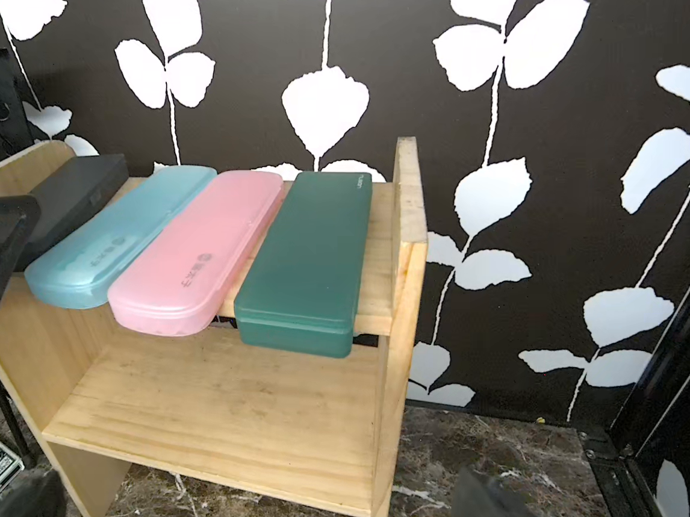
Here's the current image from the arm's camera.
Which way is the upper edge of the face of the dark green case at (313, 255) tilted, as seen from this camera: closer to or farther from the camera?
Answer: Farther
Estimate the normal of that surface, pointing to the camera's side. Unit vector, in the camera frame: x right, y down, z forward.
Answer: x=0.04, y=-0.84, z=-0.55
